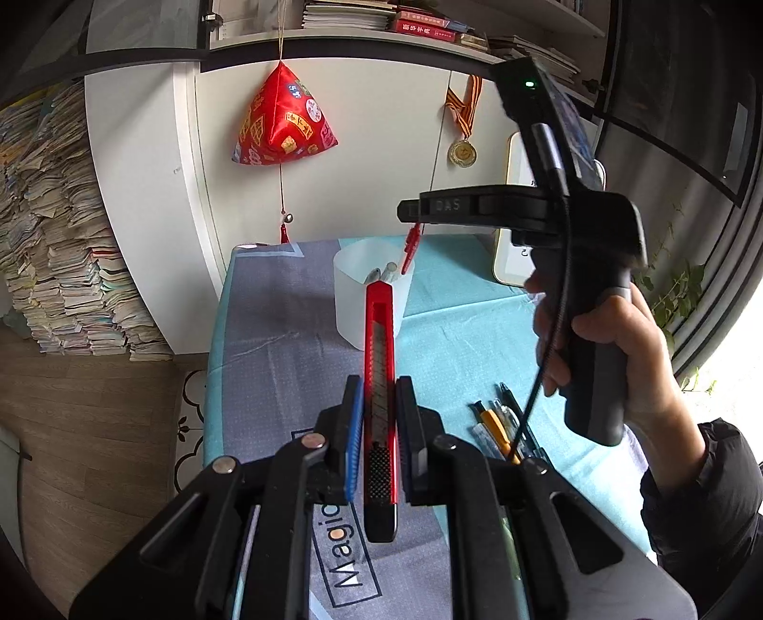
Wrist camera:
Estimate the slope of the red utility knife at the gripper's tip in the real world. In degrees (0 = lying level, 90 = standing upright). 12°
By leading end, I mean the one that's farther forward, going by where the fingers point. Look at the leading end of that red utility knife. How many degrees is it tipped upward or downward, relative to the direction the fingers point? upward by 41°
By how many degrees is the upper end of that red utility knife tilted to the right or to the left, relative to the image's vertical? 0°
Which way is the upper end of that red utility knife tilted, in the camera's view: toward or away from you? away from me
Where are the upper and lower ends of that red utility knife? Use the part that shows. 379,281 and 381,542
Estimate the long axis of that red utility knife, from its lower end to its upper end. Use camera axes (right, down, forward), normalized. (-0.01, -0.83, 0.55)
